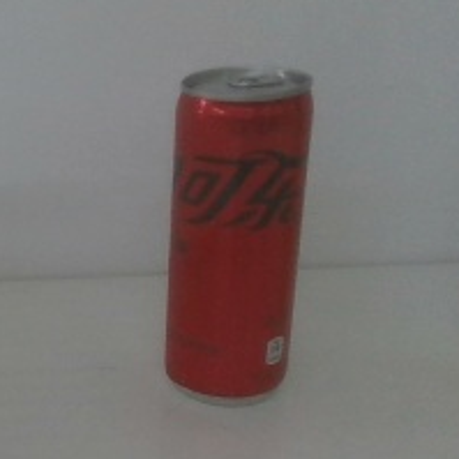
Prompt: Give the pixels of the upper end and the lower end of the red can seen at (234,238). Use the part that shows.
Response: (245,67) and (225,403)

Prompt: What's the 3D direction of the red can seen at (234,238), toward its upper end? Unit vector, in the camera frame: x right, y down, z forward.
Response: (0.03, -0.89, -0.46)

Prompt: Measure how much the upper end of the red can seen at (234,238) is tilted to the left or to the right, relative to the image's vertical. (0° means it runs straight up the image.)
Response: to the right by 3°

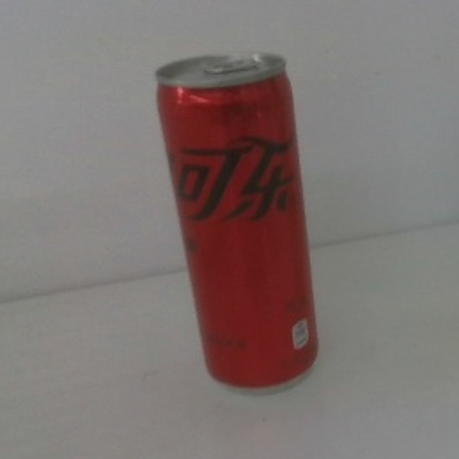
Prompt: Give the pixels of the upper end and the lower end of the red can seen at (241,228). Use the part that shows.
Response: (218,55) and (262,391)

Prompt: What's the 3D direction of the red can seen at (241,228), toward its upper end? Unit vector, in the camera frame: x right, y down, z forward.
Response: (-0.11, -0.87, -0.49)

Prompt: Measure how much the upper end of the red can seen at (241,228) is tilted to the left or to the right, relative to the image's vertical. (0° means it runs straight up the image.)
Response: to the left by 7°

